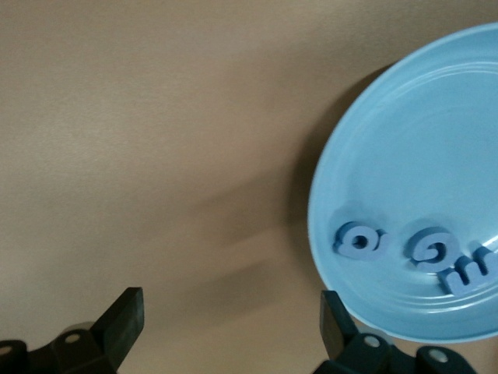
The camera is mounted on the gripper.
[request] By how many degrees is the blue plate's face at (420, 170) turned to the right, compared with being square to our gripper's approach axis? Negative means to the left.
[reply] 2
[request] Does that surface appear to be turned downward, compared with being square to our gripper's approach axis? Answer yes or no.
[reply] Yes.
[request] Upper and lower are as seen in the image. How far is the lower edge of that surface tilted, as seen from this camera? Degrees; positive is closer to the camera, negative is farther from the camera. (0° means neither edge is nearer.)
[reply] -17
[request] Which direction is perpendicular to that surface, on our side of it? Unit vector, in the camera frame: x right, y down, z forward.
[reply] [0.02, 0.30, -0.95]
